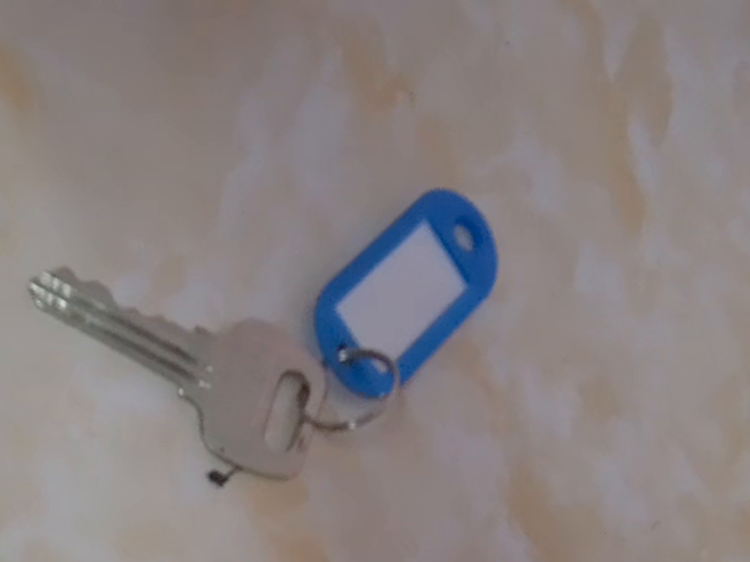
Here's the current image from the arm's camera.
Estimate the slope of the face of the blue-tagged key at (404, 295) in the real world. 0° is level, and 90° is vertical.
2°
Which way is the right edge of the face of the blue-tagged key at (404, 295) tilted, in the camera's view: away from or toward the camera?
away from the camera
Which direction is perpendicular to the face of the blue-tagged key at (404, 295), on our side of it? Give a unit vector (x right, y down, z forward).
[0.53, -0.45, -0.72]
